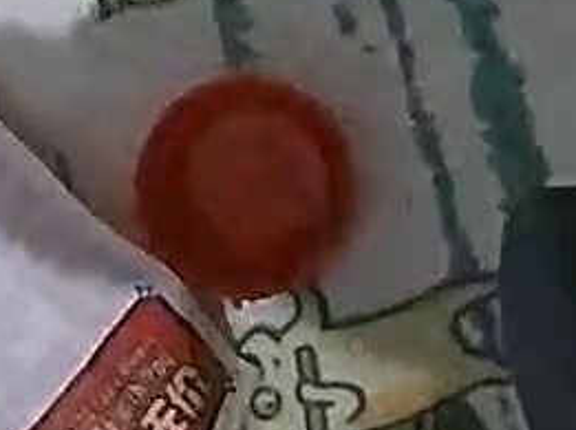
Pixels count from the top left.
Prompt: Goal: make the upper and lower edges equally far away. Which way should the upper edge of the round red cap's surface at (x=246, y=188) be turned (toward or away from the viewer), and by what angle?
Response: turn it away from the viewer by 1 degree

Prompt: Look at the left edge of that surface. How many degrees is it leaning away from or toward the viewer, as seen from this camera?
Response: away by 8 degrees

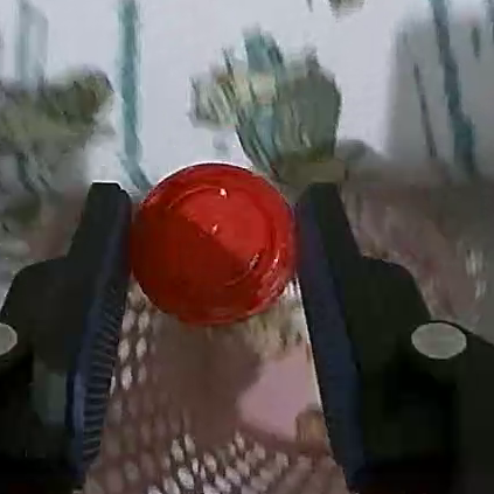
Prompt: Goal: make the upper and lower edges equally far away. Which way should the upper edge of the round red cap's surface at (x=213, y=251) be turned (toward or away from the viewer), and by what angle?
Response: turn it away from the viewer by 1 degree

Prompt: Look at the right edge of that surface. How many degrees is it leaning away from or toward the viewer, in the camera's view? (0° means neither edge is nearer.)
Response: toward by 7 degrees

